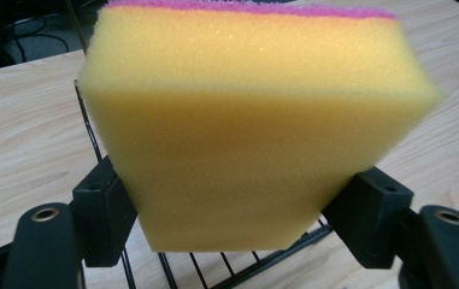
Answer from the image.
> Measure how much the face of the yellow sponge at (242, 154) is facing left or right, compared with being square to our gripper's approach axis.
0°
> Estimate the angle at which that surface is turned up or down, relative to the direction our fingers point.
36° down
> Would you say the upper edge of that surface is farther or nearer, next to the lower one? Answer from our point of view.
nearer
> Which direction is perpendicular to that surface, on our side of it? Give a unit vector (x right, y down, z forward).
[0.06, 0.81, -0.59]
